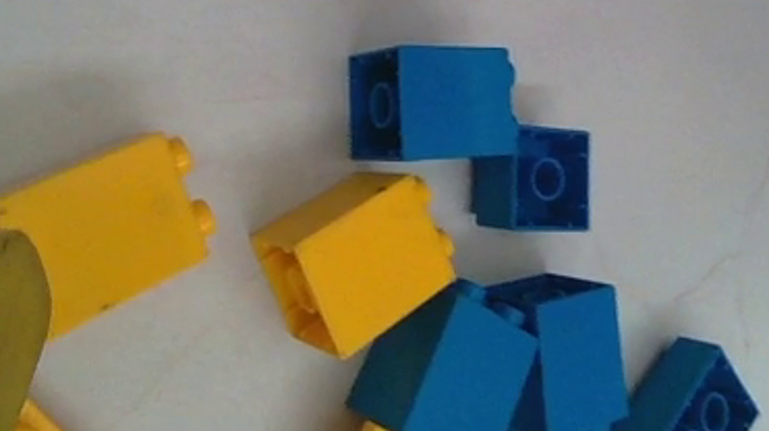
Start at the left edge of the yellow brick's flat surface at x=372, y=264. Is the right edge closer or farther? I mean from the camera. farther
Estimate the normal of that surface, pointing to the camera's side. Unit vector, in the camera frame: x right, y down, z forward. (0.48, 0.06, -0.87)
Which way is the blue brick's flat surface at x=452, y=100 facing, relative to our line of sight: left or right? right
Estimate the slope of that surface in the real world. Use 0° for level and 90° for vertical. 0°
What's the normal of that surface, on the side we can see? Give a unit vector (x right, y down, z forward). (0.49, 0.07, -0.87)
